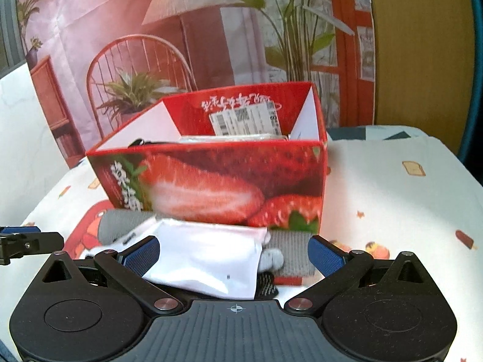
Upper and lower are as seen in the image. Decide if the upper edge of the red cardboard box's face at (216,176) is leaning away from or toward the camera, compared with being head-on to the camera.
Toward.
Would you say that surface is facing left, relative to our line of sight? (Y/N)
Y
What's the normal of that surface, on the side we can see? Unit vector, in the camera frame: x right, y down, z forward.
(-0.25, 0.60, -0.76)
